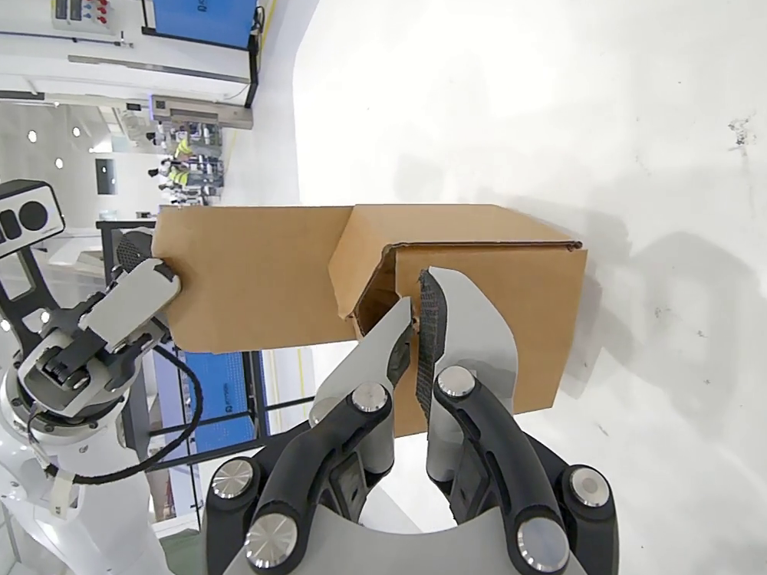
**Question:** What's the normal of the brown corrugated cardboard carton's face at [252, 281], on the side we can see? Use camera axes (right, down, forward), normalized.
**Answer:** x=0.06, y=0.34, z=-0.94

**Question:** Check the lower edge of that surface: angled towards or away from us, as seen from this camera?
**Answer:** Away from us

